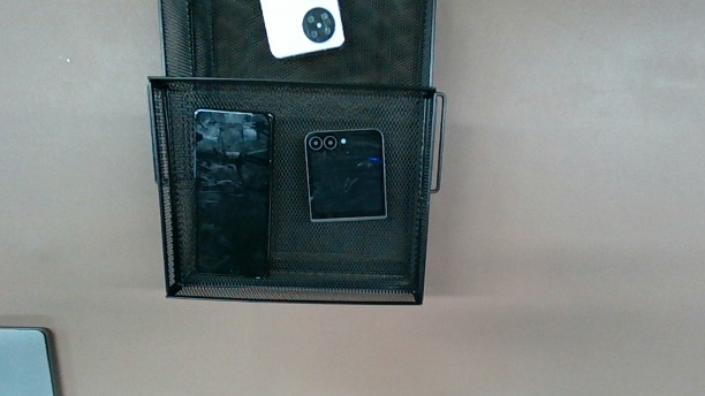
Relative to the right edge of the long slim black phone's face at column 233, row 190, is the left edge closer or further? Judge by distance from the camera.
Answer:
further
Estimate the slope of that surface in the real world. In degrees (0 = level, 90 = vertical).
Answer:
3 degrees
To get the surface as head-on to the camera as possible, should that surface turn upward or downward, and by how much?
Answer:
turn it up by 6 degrees
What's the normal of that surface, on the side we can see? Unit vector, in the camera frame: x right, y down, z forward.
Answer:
[-0.07, 0.12, -0.99]
